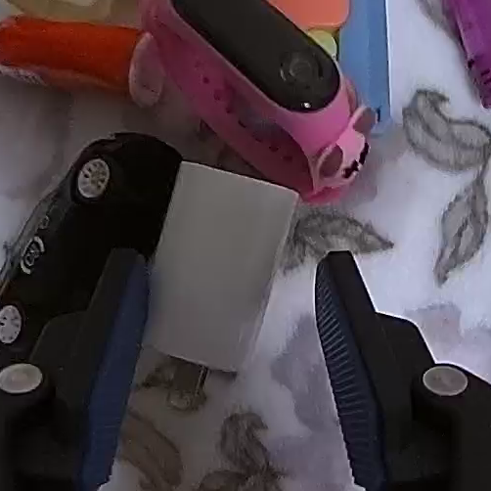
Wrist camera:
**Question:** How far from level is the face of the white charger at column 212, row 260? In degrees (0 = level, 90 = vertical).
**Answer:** 11°

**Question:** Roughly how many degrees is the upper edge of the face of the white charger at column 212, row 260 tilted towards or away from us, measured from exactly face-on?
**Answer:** 6° towards us

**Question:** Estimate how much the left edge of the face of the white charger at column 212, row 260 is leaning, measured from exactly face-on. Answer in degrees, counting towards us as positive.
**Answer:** -5

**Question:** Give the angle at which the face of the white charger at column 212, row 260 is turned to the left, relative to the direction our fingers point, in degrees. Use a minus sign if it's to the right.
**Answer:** 4

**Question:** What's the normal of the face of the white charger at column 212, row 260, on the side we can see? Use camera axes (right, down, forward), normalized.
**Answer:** (-0.03, 0.07, -1.00)

